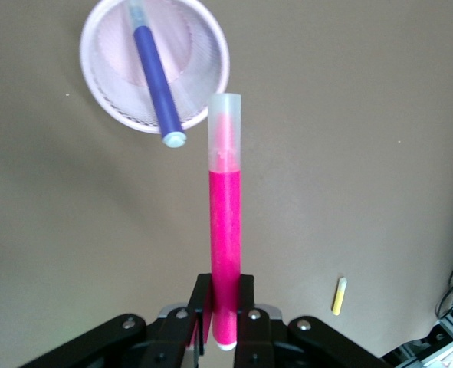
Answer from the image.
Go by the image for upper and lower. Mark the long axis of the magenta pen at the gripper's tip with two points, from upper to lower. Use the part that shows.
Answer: column 224, row 93 and column 225, row 350
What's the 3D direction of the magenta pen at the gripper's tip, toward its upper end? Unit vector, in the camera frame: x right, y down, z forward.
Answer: [0.00, -0.98, -0.21]
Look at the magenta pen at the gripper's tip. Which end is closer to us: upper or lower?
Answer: Upper.
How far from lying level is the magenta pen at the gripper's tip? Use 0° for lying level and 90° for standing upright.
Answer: 21 degrees.
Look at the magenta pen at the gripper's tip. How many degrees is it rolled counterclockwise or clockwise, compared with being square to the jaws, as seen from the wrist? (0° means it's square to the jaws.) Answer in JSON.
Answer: {"direction": "clockwise", "degrees": 1}
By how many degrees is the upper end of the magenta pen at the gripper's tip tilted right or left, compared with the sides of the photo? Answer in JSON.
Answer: {"direction": "none", "degrees": 0}
